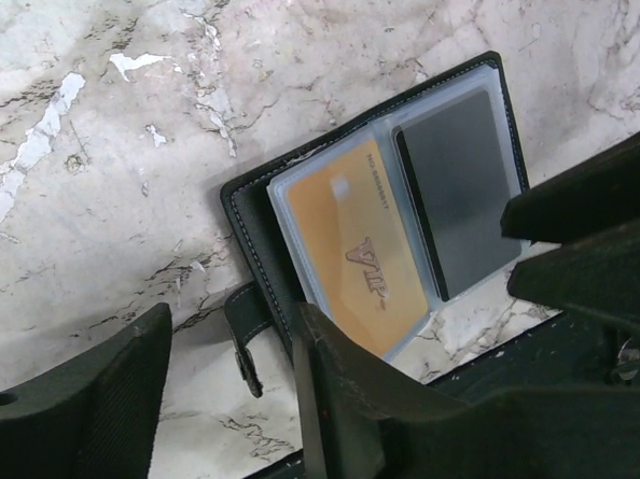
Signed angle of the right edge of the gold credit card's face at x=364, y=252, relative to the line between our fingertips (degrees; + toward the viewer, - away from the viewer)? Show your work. Normal (right, down, forward): x=0.64, y=0.02, z=-0.76
Line between the fingertips: x=0.99, y=0.00, z=0.15
Result: -31
